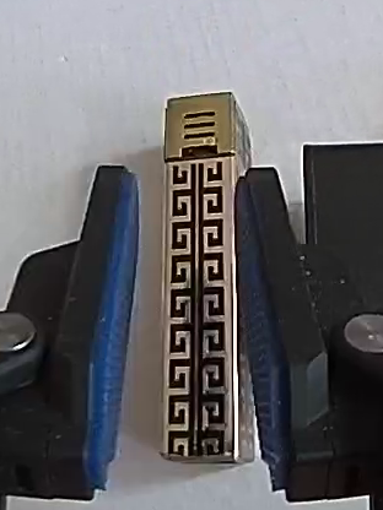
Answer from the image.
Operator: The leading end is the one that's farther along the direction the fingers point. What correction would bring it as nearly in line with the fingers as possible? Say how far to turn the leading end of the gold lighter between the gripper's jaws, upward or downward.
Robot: turn it 39 degrees downward
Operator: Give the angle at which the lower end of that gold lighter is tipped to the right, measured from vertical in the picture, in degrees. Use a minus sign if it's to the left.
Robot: 2
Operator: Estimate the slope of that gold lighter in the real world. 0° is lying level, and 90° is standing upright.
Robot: 1 degree
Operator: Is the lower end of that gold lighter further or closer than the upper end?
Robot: closer
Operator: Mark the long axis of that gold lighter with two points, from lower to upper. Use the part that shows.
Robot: (207, 464) and (194, 93)
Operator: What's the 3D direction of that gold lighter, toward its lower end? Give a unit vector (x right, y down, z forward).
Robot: x=0.03, y=0.96, z=-0.29
